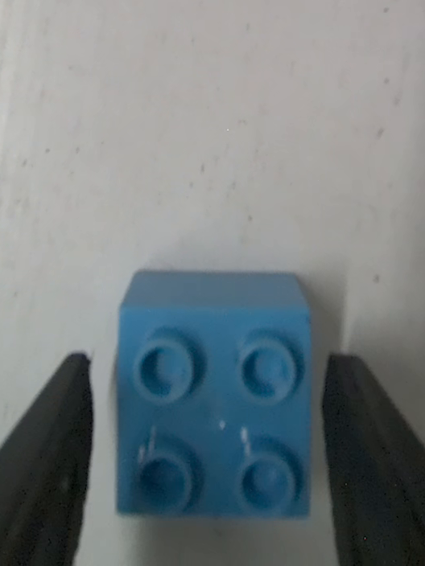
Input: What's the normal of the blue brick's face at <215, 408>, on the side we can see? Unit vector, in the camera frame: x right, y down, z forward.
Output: [-0.01, 0.24, -0.97]
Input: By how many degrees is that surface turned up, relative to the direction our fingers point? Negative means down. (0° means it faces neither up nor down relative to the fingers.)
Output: 32
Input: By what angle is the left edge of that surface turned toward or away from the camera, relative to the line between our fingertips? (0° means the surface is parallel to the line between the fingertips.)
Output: 1° away from the camera
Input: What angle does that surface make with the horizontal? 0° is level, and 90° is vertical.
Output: 4°
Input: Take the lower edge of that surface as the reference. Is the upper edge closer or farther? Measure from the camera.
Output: closer
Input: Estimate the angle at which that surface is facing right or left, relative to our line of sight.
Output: 0°
